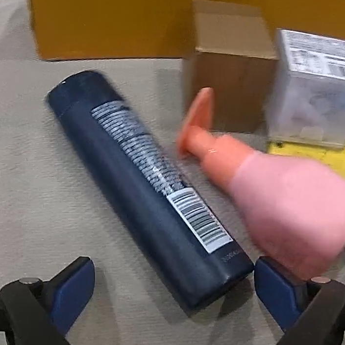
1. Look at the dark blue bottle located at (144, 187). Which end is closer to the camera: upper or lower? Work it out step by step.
Ends: upper (67, 77); lower (223, 295)
Axis, lower to upper (right, down, forward): x=-0.56, y=-0.73, z=0.38
Result: the lower end
